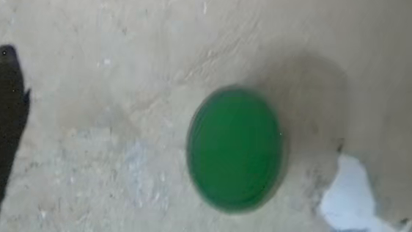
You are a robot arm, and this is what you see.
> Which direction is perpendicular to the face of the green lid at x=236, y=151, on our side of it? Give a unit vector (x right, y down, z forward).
(-0.20, -0.06, -0.98)
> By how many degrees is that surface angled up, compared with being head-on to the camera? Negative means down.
0
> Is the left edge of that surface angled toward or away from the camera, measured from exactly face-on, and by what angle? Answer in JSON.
{"direction": "away", "degrees": 9}
